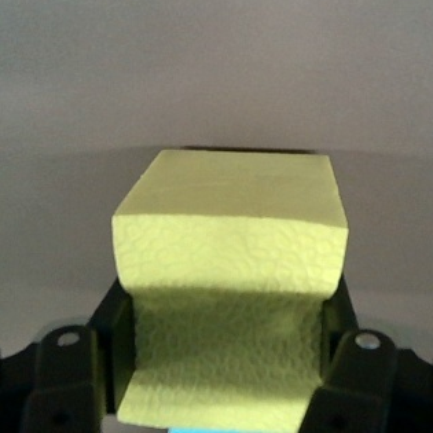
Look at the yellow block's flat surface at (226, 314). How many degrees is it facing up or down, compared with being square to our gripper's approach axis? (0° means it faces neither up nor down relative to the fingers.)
down by 6°
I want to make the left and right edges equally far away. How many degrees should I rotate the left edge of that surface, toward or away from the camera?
turn it toward the camera by 5°
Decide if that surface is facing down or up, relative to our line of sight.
down
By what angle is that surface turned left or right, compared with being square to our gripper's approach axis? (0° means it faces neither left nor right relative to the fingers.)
0°
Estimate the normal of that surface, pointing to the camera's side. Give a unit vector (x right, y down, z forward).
(-0.09, 0.37, -0.92)
